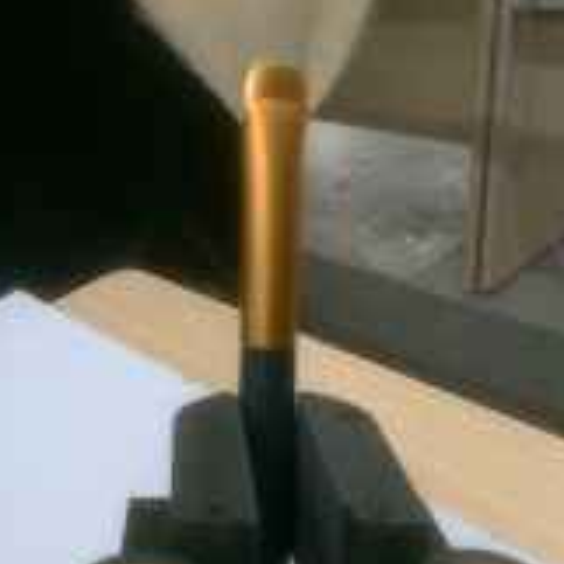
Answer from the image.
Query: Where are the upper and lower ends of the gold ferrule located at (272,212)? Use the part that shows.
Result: (277,64) and (267,348)
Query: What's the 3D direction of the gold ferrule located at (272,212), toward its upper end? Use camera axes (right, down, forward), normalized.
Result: (0.03, -1.00, -0.08)
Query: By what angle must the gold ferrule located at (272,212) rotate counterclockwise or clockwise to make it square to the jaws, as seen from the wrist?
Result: 0 deg.
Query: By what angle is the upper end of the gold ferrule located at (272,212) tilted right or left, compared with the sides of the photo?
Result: 2 deg right.
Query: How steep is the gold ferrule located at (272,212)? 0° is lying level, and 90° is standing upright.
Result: 66 deg.
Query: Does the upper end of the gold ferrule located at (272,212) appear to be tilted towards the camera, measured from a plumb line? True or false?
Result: False.
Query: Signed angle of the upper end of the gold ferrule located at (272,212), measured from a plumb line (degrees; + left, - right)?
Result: -8
